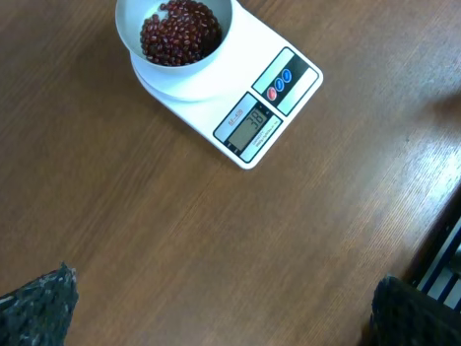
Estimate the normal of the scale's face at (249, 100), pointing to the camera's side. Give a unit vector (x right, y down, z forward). x=0.10, y=-0.06, z=-0.99
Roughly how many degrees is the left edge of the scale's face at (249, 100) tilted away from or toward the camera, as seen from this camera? toward by 9 deg
